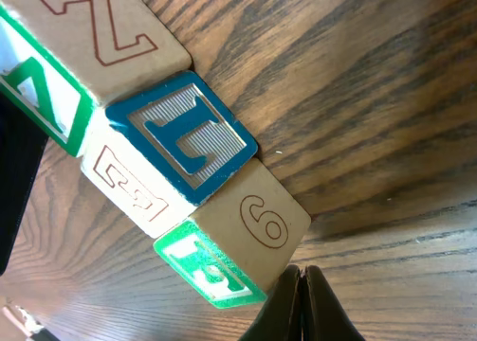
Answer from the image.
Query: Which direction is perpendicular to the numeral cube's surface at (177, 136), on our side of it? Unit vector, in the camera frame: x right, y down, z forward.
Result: (0.52, -0.33, -0.79)
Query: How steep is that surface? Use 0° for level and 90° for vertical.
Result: 87°
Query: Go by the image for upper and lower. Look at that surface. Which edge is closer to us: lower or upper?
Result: the lower edge
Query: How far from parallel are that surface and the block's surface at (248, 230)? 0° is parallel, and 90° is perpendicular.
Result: 2°
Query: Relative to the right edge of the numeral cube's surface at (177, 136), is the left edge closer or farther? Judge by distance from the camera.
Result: closer
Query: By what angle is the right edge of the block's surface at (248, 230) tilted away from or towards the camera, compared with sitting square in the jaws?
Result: away from the camera by 40°
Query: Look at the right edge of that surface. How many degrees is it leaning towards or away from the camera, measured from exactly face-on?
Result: away from the camera by 32°
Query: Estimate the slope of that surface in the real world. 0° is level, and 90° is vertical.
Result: 87°
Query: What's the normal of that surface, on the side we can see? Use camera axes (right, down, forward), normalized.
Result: (0.50, -0.34, -0.80)
